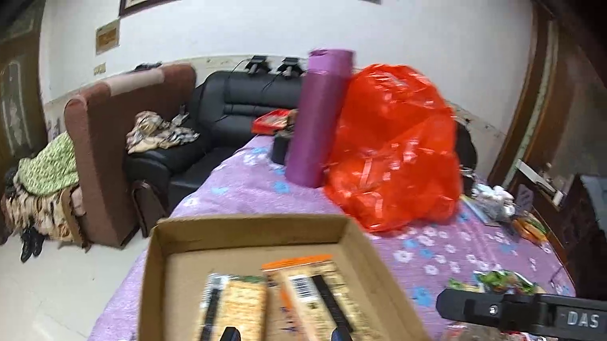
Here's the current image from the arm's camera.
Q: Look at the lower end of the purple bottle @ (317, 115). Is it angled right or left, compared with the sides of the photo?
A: left
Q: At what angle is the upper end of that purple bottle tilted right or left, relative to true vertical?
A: 2 deg right
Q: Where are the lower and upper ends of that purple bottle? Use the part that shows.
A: (300, 185) and (335, 46)
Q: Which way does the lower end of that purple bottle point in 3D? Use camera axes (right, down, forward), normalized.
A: (-0.23, 0.94, 0.26)
